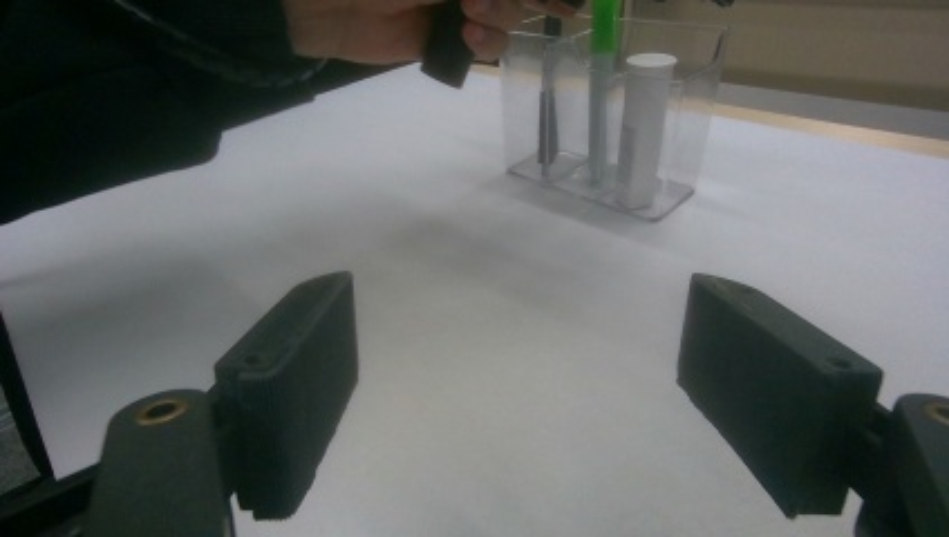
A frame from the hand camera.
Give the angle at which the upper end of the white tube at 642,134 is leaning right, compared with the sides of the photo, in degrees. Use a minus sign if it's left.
6
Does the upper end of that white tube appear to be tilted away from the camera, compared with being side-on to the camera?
no
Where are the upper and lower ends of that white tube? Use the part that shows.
651,54 and 634,207
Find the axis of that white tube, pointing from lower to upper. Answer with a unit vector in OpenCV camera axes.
(-0.10, -0.78, -0.61)
